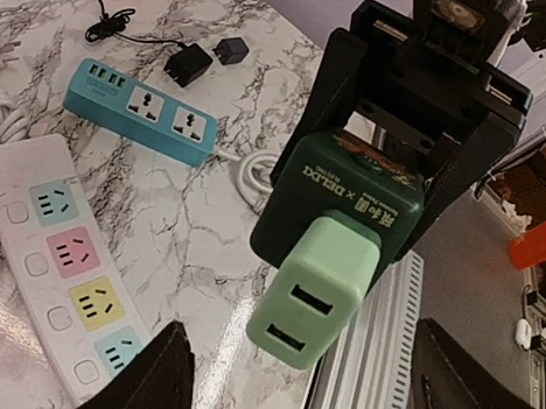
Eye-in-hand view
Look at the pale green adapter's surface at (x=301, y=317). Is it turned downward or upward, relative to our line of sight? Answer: down
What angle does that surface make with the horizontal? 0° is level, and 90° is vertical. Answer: 72 deg
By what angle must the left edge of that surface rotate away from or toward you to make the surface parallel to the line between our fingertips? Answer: turn it toward me by 18 deg
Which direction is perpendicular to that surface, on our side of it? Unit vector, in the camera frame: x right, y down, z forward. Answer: (-0.38, 0.30, -0.88)
